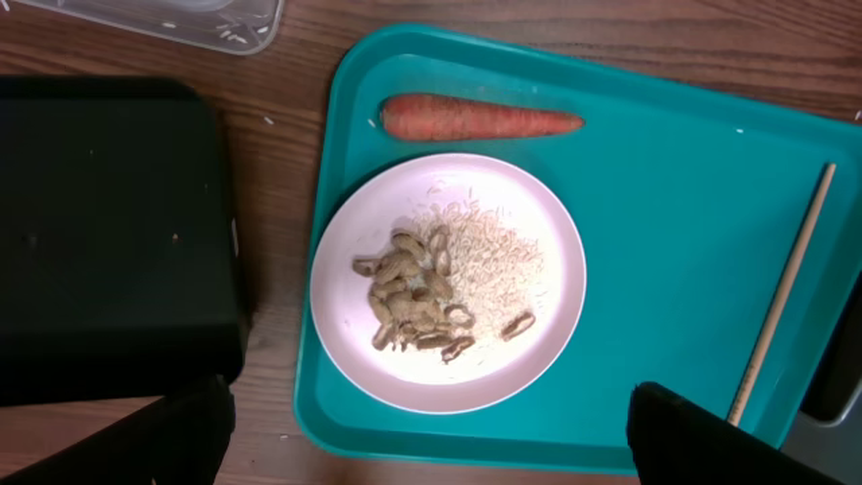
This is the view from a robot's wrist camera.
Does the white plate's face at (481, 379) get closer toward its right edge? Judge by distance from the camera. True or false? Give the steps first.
Normal (right, down, forward): (0.11, 0.27, -0.95)
Result: false

